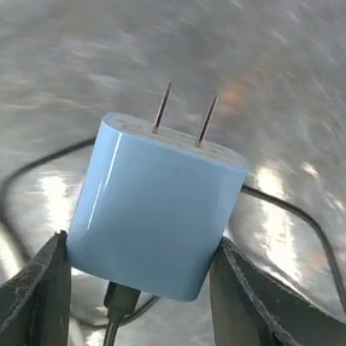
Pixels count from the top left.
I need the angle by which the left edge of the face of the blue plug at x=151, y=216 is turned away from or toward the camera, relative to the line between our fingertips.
away by 1 degree
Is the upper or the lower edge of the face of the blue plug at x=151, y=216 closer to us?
upper
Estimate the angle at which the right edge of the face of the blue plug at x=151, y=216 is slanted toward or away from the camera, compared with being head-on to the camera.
0 degrees
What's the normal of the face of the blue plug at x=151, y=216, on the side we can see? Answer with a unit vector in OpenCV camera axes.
(0.04, 0.23, -0.97)
